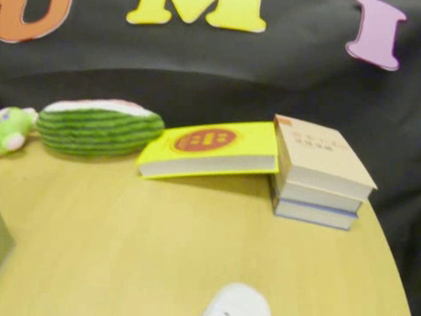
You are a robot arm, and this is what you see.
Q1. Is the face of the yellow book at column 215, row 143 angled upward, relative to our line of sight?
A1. Yes

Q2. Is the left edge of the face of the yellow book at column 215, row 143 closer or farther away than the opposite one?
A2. Farther away

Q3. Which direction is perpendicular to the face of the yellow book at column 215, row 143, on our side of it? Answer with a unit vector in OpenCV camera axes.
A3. x=-0.18, y=-0.85, z=-0.49

